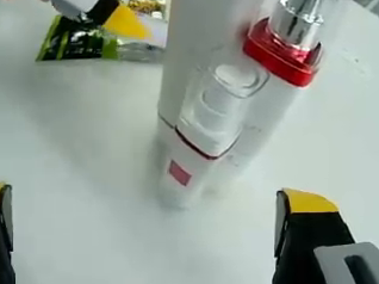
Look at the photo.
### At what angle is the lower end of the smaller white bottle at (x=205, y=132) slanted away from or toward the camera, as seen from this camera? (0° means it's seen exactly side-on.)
away by 50°

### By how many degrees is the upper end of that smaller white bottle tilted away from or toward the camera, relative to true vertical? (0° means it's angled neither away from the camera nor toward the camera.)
away by 7°

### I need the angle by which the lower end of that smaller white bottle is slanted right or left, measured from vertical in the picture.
left by 25°

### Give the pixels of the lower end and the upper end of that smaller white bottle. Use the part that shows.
(x=168, y=204) and (x=237, y=57)

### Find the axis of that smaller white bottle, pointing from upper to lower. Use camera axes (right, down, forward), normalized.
x=-0.26, y=0.63, z=0.73

